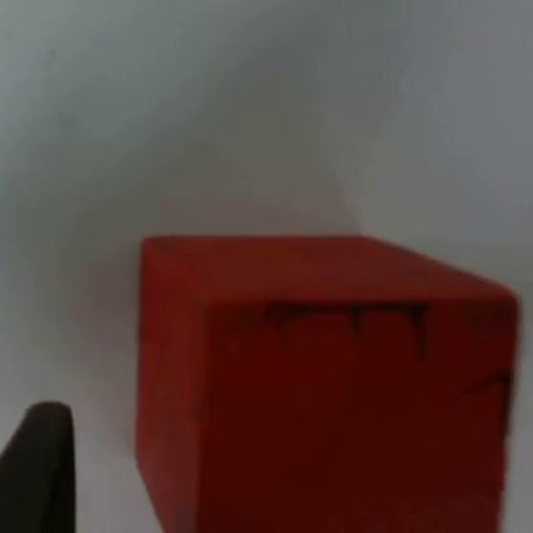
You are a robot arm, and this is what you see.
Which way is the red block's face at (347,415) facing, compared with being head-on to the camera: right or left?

right

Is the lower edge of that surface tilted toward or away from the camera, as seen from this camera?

away from the camera

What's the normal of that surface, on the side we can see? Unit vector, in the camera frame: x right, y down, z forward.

[0.34, 0.17, -0.93]

